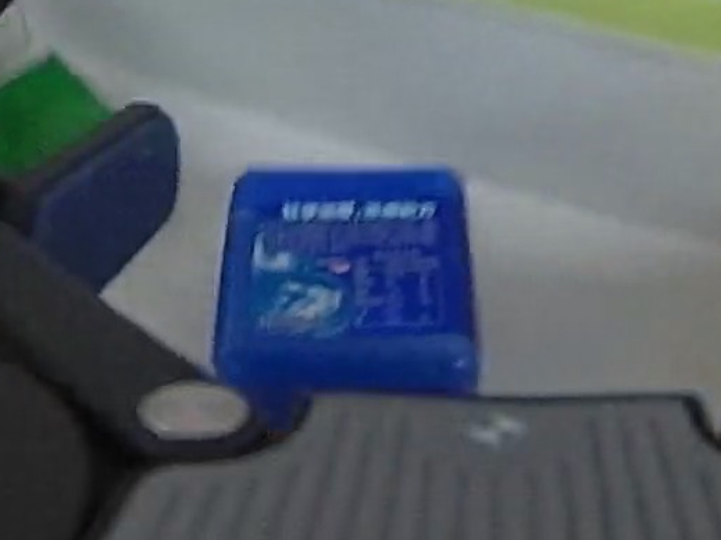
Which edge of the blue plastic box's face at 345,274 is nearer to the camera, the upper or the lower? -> lower
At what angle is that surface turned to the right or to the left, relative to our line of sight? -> 4 degrees left
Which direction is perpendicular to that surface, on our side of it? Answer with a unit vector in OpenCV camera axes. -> x=-0.05, y=-0.57, z=-0.82
